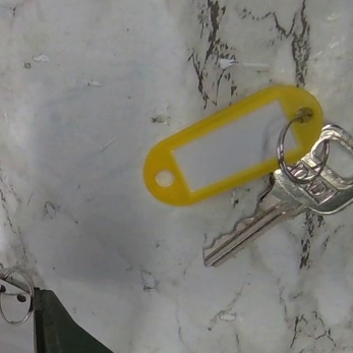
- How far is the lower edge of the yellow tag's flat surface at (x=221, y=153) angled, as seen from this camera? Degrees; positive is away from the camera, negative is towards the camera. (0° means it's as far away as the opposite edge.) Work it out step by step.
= Normal (right, down, forward): (-0.07, 0.28, -0.96)
Result: 14
